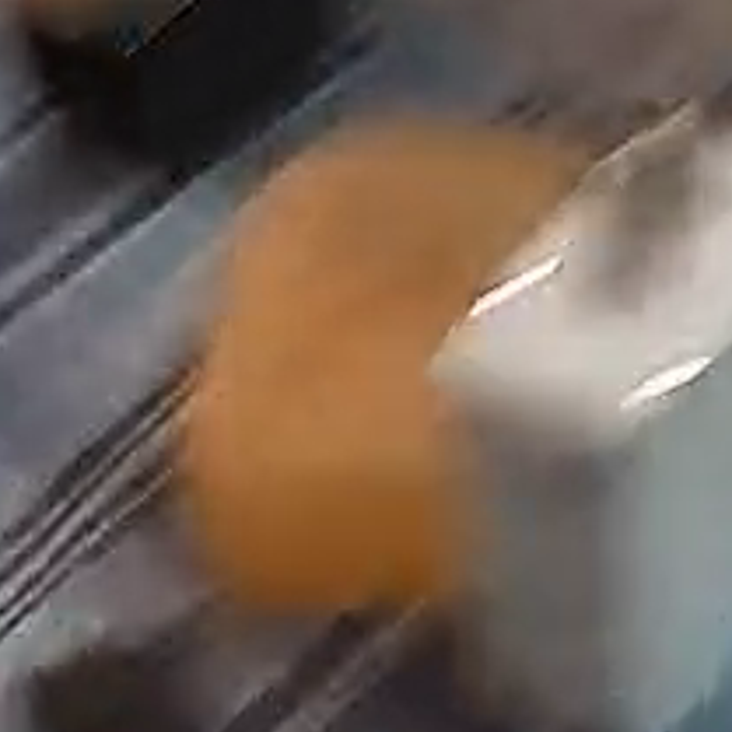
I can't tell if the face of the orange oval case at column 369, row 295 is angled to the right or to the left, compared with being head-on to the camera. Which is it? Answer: Left.
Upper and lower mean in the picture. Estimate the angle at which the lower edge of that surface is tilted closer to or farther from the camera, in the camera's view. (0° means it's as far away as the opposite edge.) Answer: Closer by 48°.
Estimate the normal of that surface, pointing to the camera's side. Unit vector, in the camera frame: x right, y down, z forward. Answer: x=-0.16, y=-0.71, z=-0.68
